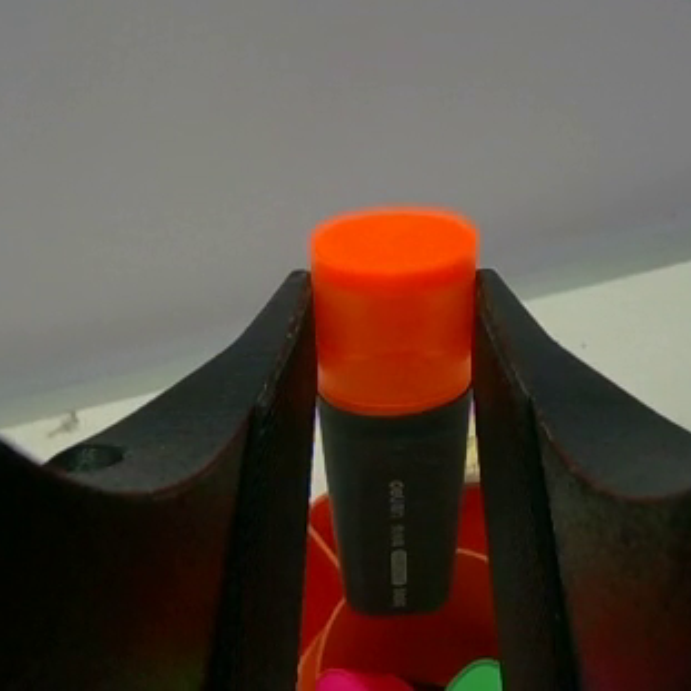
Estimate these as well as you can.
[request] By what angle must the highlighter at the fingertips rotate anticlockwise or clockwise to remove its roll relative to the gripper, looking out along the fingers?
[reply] 0°
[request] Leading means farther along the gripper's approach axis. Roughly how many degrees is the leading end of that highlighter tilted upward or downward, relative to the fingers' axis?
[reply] up by 64°
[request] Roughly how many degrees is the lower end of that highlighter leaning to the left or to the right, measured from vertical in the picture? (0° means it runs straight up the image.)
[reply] 0°
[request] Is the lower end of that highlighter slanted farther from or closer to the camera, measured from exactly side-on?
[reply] farther
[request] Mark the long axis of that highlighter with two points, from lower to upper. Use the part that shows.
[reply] [395, 613] and [397, 210]
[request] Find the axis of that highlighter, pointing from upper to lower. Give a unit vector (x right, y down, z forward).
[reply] x=0.03, y=0.81, z=0.59
